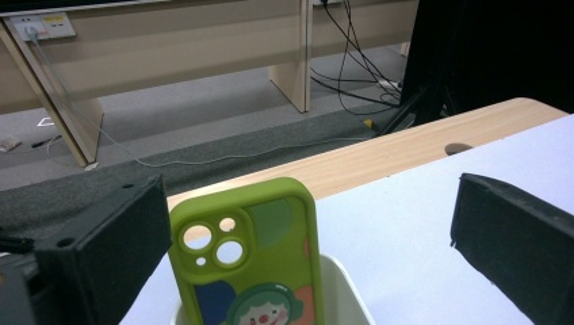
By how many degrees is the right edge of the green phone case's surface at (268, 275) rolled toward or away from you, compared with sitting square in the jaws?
19 degrees away
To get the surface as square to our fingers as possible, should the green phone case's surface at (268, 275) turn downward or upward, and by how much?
turn it 1 degree up
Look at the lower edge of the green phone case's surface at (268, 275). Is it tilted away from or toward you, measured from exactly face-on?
away
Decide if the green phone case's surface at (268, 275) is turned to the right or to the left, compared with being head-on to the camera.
right
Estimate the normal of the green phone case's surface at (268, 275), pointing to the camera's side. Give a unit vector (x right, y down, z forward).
[0.33, 0.30, -0.90]
